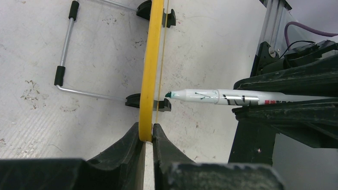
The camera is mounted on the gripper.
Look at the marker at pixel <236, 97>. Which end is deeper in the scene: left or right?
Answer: Right
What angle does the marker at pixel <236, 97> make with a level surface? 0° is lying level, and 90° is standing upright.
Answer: 21 degrees
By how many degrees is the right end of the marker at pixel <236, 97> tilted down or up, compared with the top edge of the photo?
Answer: 1 degree down
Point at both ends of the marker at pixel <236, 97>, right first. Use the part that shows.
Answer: <335, 99> and <165, 95>
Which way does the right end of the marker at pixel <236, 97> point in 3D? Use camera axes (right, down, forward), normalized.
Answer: (0.98, 0.02, 0.18)
